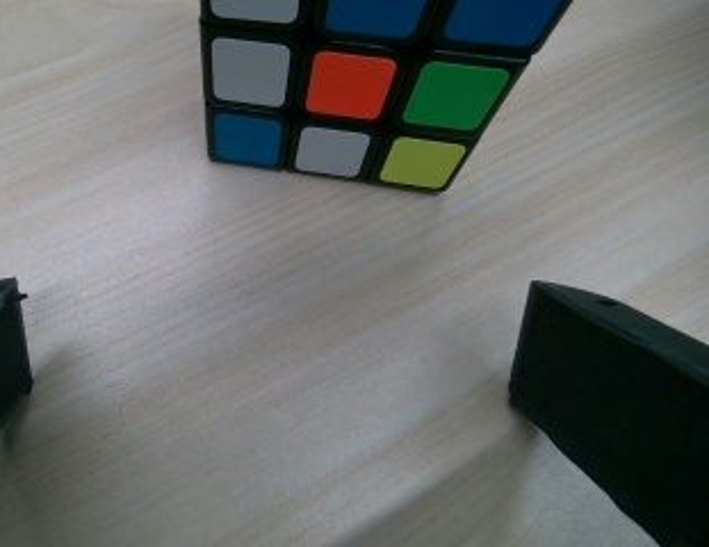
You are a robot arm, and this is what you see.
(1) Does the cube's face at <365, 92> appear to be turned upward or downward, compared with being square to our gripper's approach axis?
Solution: Downward
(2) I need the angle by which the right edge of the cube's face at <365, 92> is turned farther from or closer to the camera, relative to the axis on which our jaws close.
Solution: Closer to the camera by 10 degrees
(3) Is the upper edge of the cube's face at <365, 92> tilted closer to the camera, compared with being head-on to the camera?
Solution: Yes
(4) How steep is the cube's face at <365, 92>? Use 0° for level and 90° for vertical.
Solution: 87 degrees
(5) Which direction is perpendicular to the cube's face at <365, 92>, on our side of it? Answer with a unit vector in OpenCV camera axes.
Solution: x=-0.05, y=0.86, z=-0.50
